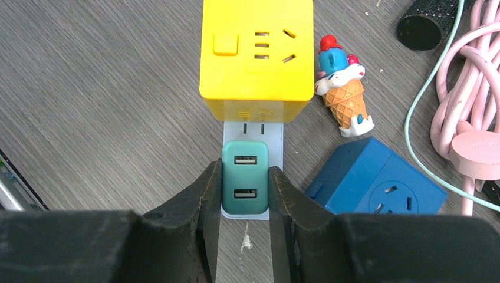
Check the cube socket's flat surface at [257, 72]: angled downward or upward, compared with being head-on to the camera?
Up.
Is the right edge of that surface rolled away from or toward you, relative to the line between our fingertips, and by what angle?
2° away.
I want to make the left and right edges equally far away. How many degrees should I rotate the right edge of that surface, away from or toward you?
Turn it 3° toward me.
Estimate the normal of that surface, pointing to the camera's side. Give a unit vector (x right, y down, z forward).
x=0.03, y=-0.11, z=-0.99
